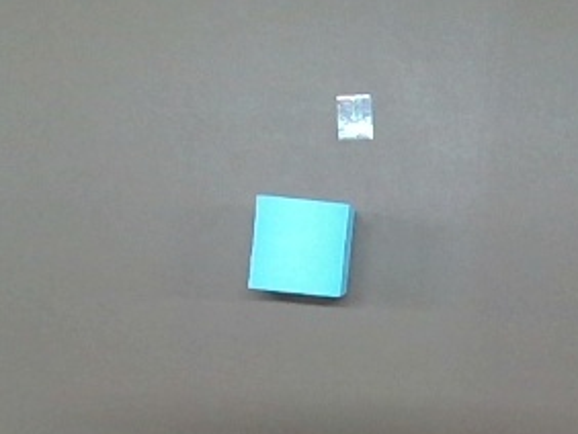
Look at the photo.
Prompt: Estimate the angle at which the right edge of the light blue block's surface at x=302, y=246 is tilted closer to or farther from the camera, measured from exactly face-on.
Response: 3° closer to the camera.

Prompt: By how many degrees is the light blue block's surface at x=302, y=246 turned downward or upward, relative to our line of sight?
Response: 3° downward.

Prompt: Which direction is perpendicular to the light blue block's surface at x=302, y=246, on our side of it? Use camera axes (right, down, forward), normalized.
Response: [-0.07, 0.01, -1.00]

